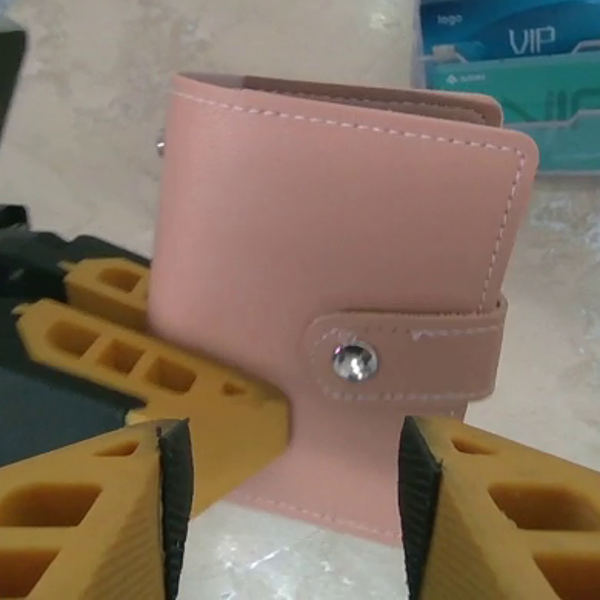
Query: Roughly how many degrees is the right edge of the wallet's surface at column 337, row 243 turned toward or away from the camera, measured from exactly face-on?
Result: Toward by 7°
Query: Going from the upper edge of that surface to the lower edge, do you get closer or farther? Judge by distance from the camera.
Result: Farther
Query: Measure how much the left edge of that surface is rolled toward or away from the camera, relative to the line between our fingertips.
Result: Away by 10°
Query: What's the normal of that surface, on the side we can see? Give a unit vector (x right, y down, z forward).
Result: (-0.17, 0.43, -0.89)
